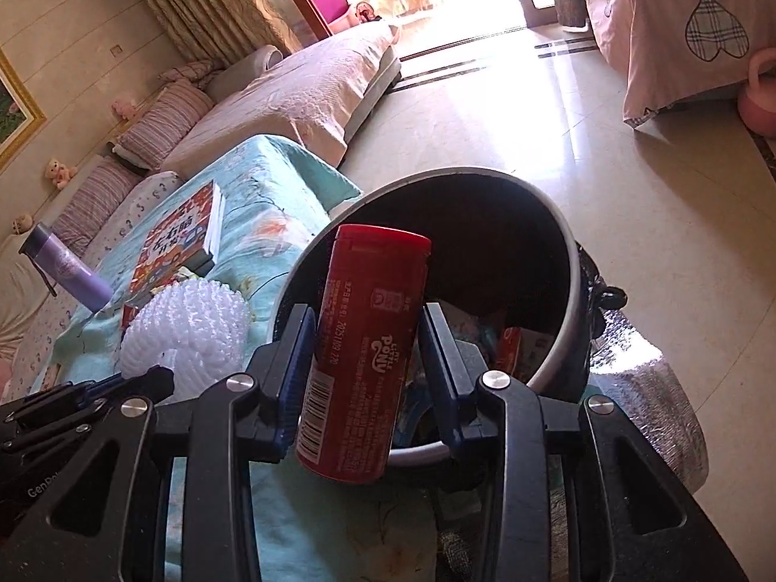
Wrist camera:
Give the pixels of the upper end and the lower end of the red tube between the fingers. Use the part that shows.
column 385, row 226 and column 337, row 481

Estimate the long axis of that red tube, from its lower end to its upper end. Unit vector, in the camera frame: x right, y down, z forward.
[0.17, -0.98, -0.04]

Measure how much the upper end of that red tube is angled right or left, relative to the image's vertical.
Right by 11°

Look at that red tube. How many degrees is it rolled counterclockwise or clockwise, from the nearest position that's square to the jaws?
Clockwise by 11°

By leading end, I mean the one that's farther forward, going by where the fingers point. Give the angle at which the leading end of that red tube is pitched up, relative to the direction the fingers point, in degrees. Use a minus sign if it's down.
67

